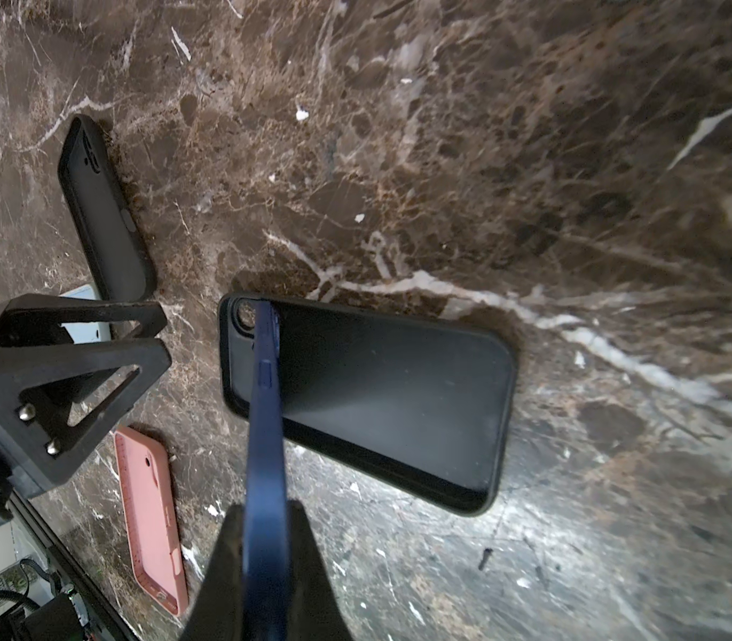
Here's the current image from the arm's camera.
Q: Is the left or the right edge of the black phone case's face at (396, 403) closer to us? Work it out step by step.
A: Normal (right, down, forward): [-0.38, 0.16, -0.91]
Result: Right
